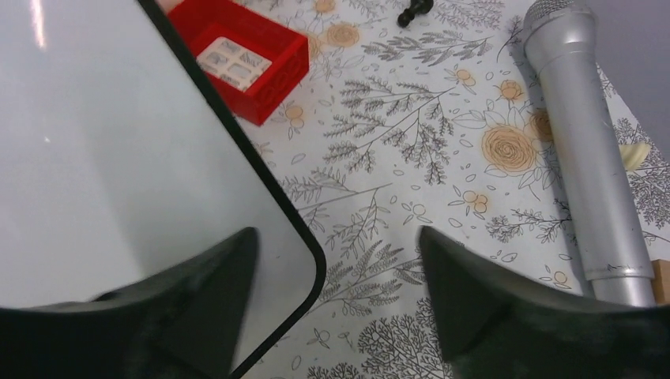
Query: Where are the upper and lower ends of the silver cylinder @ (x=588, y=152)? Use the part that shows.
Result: (x=549, y=5) and (x=627, y=305)
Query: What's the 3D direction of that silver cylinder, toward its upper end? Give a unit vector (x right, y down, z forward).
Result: x=0.03, y=-0.93, z=0.37
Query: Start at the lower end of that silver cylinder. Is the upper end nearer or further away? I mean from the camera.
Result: Further away
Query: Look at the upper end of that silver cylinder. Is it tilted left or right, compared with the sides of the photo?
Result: Left
